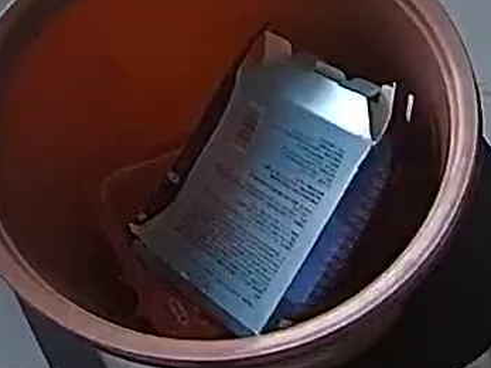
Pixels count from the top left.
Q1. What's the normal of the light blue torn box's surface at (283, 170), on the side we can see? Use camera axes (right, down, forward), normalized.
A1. x=-0.63, y=-0.23, z=-0.74

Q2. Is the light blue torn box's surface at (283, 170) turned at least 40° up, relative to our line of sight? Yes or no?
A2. no

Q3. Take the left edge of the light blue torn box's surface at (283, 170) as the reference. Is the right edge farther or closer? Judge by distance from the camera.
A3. closer

